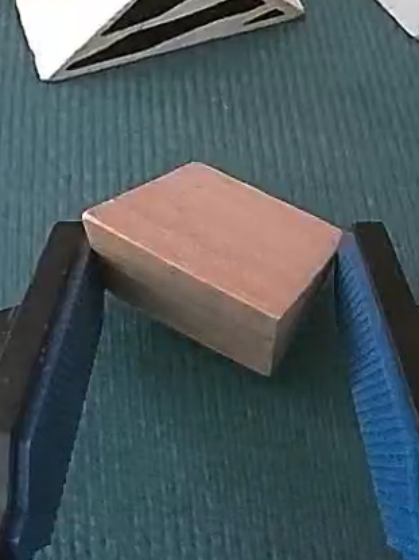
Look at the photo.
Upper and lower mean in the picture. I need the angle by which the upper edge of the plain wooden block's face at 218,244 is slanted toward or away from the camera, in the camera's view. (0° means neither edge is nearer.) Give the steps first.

Normal (right, down, forward): [0.16, -0.68, -0.71]
Result: Away by 46°

